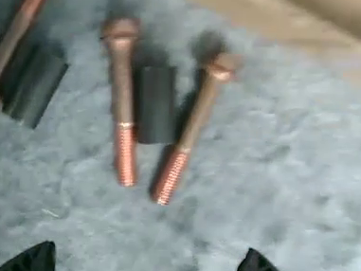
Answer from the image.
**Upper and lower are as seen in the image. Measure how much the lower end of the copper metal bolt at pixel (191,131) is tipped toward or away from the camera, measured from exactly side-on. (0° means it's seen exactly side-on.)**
4 deg away

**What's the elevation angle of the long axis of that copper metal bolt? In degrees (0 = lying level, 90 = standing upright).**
5 deg

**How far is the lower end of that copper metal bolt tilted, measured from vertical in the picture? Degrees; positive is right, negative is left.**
-24

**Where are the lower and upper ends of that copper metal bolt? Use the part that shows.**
(159,203) and (226,52)

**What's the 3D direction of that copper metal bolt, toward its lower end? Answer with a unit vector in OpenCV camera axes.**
x=-0.39, y=0.92, z=0.09

